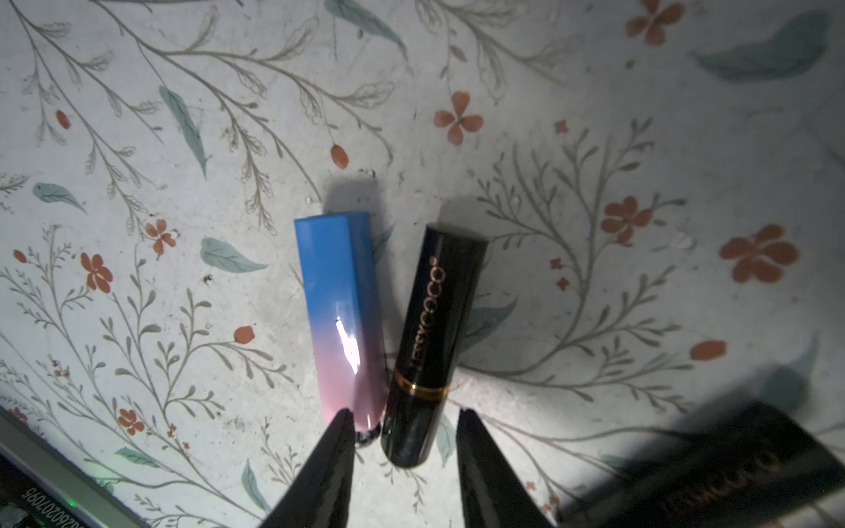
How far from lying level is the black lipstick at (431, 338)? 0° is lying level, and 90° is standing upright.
0°
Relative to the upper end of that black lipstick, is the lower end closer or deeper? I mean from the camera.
deeper
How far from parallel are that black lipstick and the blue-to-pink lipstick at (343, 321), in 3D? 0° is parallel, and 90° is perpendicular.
20°
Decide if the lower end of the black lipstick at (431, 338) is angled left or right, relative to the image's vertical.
left
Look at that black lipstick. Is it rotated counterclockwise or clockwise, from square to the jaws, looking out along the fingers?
clockwise
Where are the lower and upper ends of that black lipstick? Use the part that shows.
(398, 467) and (459, 228)
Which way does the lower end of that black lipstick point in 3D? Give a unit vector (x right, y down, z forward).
(-0.23, 0.93, 0.27)
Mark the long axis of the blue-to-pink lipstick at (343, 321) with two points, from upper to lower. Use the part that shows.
(325, 214) and (362, 440)
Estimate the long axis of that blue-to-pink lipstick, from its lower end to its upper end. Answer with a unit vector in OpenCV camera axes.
(-0.11, -0.97, -0.22)
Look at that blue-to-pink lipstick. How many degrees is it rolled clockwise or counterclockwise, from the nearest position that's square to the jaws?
counterclockwise by 8°
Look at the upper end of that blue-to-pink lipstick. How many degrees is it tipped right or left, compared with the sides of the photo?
left by 9°
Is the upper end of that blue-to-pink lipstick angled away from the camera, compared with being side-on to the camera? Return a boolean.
false
